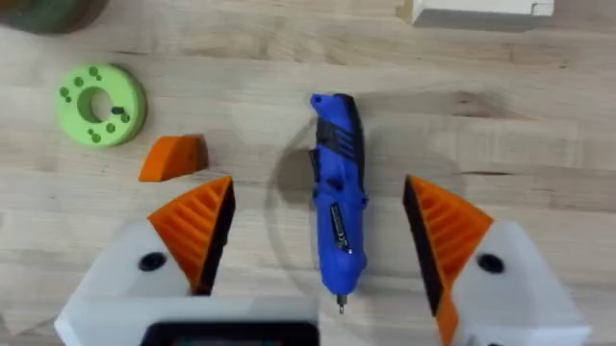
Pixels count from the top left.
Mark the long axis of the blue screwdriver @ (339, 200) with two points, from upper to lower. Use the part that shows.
(338, 93) and (340, 313)

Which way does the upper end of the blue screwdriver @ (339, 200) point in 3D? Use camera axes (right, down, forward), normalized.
x=-0.02, y=-1.00, z=-0.04

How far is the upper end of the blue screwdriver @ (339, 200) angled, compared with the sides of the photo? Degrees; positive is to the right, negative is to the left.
-1

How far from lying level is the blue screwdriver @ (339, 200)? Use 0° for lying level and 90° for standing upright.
4 degrees

